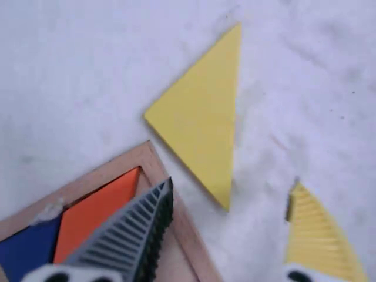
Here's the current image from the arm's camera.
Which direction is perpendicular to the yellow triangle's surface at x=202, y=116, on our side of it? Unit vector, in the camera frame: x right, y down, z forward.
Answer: (-0.05, 0.05, -1.00)
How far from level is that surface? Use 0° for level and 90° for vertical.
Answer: 2 deg
